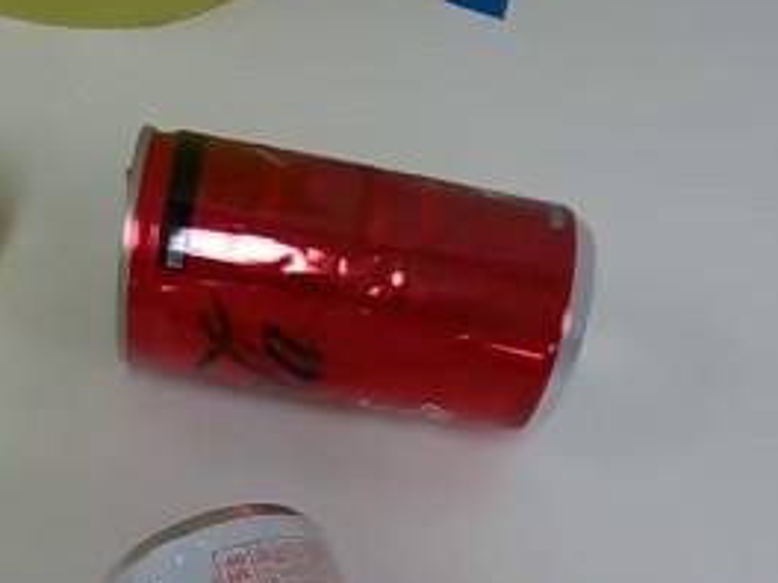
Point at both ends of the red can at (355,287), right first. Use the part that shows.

(584,331) and (123,243)

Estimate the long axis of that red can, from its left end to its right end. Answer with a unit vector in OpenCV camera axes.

x=0.98, y=0.18, z=0.10

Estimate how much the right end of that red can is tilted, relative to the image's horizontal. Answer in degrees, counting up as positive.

-11

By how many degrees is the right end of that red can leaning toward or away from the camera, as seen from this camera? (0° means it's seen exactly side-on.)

Away from the camera by 4°

